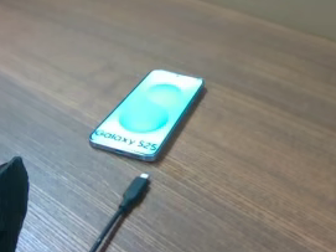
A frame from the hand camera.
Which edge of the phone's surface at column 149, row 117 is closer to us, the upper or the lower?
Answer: the lower edge
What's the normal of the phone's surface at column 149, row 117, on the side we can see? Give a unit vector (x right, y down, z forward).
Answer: (-0.01, -0.79, -0.61)
